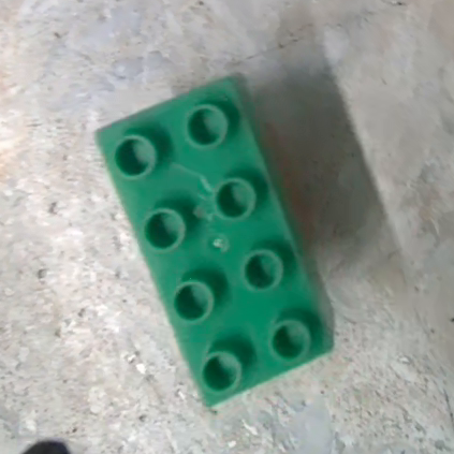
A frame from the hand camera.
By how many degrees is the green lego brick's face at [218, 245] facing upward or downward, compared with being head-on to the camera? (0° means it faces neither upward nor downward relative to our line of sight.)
15 degrees down
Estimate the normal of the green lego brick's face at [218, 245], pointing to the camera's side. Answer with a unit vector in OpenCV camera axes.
x=-0.11, y=0.24, z=-0.96
